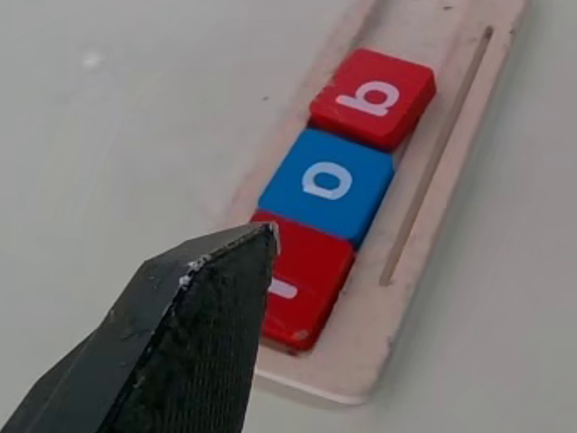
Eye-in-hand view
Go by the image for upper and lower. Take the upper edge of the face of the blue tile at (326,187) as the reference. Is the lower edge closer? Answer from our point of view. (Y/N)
Y
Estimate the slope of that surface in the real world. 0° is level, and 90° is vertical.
2°
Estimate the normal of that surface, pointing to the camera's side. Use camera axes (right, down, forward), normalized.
(-0.13, -0.53, -0.84)
